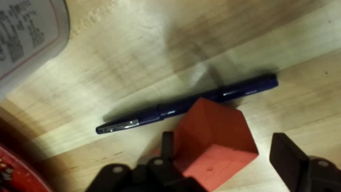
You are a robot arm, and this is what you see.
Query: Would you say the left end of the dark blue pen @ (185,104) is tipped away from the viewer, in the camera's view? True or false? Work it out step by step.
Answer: Ends: left (96,131); right (277,77)
Axis, right to left (right, down, forward): (-0.89, 0.28, 0.35)
Result: True
